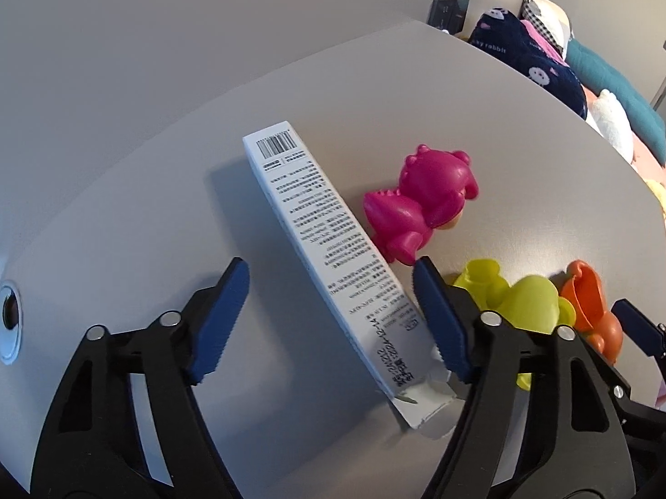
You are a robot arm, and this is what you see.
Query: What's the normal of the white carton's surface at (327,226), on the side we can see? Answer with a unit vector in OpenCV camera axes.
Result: x=0.02, y=-0.38, z=-0.92
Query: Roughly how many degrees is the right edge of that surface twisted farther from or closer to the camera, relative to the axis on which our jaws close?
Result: 0°
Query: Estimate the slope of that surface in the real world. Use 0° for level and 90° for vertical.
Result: 4°
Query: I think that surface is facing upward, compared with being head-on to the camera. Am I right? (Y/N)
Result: Y
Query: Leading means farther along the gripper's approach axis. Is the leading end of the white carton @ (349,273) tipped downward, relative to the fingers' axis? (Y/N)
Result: N
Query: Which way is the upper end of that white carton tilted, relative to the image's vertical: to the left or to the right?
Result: to the left
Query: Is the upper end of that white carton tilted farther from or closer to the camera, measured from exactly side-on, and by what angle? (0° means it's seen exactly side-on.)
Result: 18° farther from the camera
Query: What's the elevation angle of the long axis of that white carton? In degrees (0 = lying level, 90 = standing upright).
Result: 1°
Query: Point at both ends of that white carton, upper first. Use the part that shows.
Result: (265,125) and (436,416)
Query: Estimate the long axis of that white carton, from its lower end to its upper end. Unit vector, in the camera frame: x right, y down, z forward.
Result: x=-0.47, y=-0.83, z=0.31
